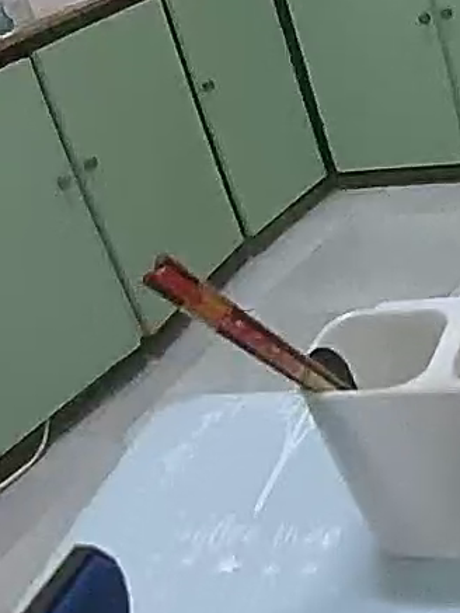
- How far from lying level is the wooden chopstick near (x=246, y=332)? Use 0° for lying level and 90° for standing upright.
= 60 degrees
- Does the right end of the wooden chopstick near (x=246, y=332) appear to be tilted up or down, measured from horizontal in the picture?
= Down
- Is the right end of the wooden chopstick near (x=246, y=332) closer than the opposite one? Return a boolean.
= False
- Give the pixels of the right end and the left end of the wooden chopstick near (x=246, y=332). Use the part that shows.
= (x=343, y=397) and (x=151, y=266)
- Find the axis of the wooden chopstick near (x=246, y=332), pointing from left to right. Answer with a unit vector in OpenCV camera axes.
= x=0.73, y=0.50, z=0.45
